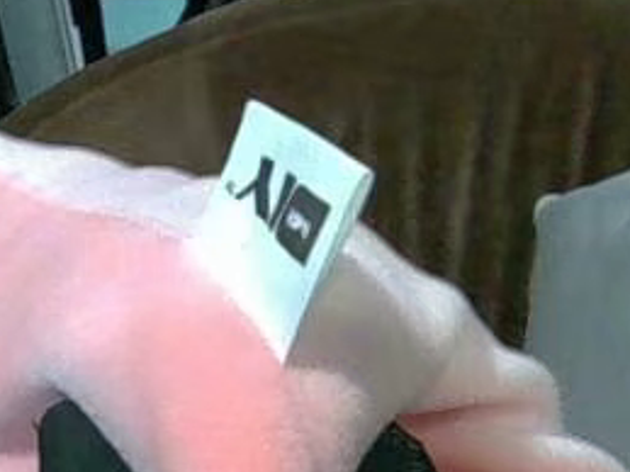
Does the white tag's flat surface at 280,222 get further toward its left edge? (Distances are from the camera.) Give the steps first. Normal (right, down, forward): (-0.73, -0.26, -0.63)
Result: yep
